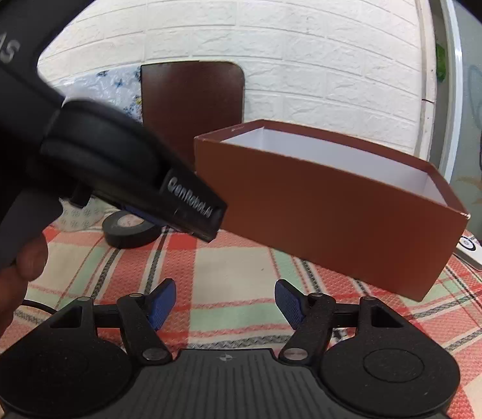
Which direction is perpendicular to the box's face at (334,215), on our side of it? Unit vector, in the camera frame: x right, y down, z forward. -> x=-0.50, y=0.45, z=-0.74
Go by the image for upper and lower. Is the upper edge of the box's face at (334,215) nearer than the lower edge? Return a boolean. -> true
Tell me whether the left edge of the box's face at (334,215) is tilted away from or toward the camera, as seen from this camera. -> away from the camera
